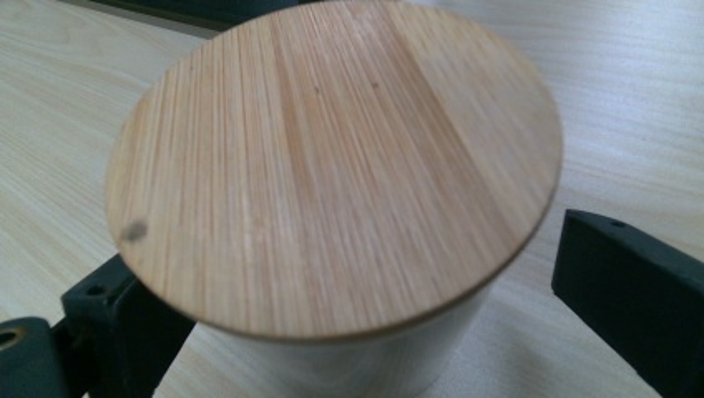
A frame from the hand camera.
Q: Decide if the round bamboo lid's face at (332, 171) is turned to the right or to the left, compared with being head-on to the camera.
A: left
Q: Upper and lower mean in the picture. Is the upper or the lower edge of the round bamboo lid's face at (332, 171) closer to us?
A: lower
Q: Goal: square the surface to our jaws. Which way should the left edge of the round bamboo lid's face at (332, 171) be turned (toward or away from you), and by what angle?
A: turn it toward me by 6°
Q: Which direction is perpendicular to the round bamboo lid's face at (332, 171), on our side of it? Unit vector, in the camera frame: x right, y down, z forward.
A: x=-0.09, y=-0.54, z=-0.84
